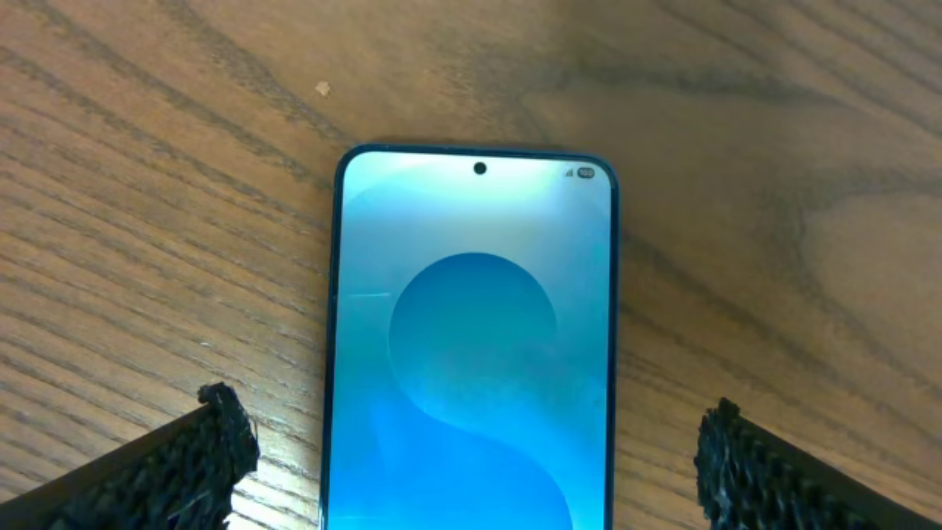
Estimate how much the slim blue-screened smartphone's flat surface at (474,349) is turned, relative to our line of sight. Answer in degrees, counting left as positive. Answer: -3
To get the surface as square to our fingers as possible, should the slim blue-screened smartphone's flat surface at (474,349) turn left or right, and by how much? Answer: turn it 3 degrees left
